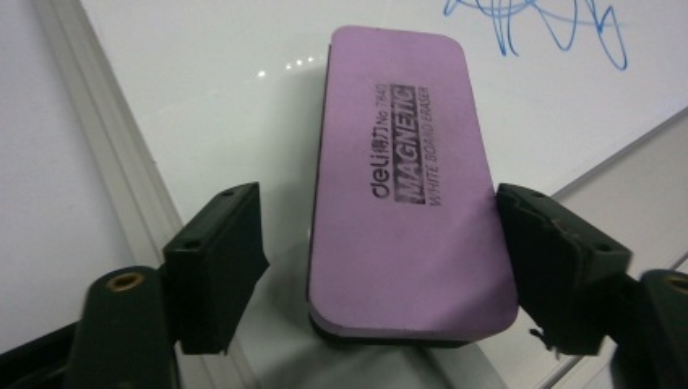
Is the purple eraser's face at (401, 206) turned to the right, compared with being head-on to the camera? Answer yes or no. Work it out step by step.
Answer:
Normal (right, down, forward): [0.10, -0.46, -0.88]
Result: Yes
